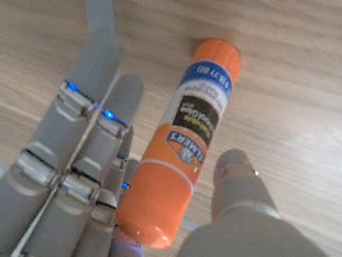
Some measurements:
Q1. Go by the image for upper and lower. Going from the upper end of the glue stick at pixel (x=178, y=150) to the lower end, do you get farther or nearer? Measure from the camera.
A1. Nearer

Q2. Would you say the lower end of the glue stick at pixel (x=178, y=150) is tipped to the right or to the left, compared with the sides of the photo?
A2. To the left

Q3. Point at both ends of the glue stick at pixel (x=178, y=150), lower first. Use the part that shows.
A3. (x=138, y=242) and (x=225, y=41)

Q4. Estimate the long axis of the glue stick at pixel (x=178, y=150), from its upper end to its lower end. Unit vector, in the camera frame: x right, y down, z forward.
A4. (-0.35, 0.71, -0.61)

